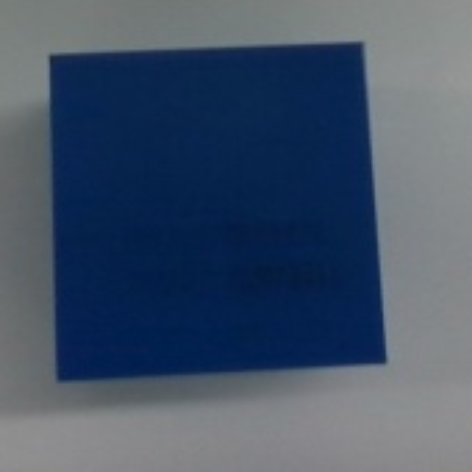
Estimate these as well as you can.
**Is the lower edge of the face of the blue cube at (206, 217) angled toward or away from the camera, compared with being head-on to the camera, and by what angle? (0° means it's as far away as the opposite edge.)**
toward the camera by 4°

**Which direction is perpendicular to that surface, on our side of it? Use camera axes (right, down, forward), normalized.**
[0.01, -0.05, -1.00]

